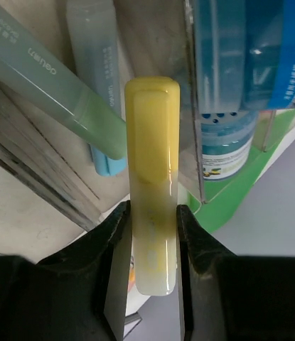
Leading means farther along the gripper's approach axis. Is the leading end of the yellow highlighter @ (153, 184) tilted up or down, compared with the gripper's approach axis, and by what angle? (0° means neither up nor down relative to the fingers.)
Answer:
Up by 65°.
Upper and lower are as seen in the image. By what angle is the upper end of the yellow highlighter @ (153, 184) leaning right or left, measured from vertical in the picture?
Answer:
0°.
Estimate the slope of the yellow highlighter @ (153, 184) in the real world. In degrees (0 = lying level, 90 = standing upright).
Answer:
20°.
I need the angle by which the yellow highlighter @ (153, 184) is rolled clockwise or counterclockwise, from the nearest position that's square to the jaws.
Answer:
Clockwise by 1°.
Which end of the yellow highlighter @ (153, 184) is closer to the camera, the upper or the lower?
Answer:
Upper.
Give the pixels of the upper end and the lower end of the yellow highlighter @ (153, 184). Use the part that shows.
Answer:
(153, 77) and (153, 295)
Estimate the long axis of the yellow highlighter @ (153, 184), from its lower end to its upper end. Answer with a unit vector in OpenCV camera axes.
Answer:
[-0.01, -0.90, -0.43]
